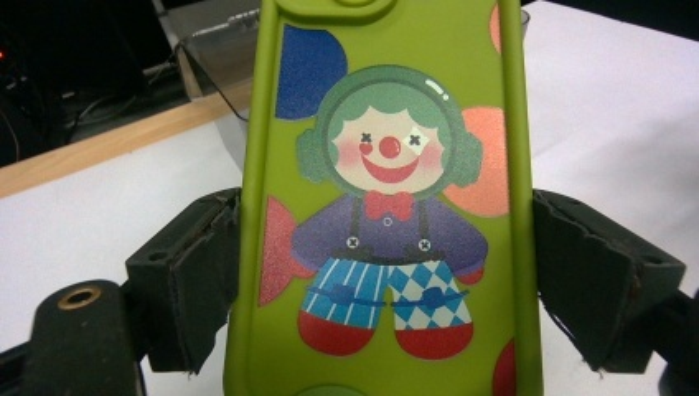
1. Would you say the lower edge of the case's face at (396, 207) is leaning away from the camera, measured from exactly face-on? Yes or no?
No
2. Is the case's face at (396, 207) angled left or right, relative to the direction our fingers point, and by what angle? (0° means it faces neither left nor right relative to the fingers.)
0°
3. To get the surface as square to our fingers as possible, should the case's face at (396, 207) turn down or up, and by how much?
Turn it down by 29°
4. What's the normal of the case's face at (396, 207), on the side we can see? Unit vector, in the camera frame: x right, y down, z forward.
x=0.00, y=-0.19, z=-0.98
